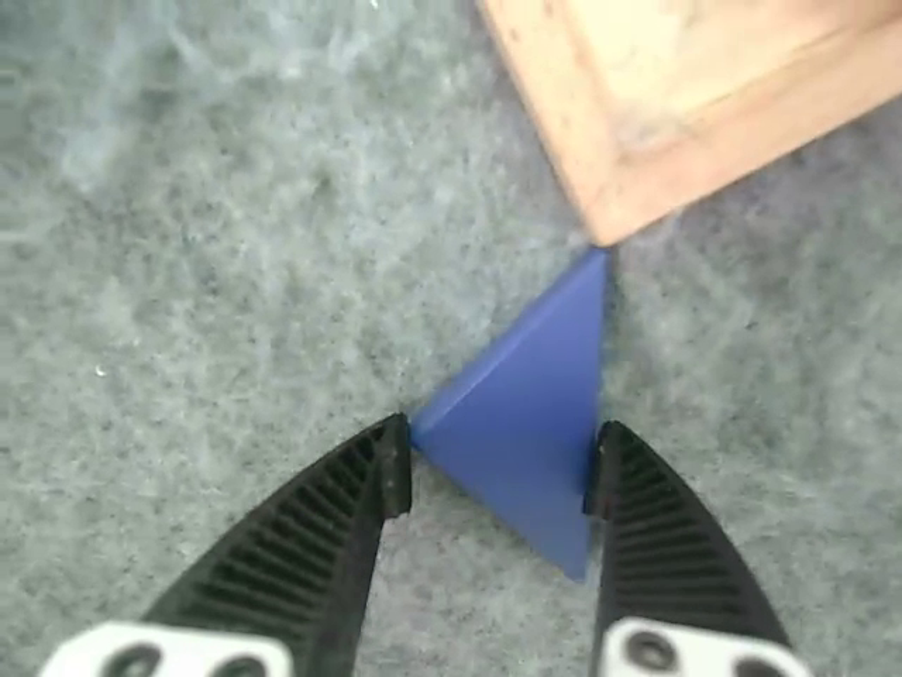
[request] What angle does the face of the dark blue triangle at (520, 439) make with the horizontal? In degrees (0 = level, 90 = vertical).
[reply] 2°
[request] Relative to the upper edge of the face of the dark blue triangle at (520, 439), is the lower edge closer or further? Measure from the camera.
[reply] further
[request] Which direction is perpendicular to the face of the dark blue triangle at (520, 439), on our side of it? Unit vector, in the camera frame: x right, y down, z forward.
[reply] x=0.06, y=0.35, z=-0.94
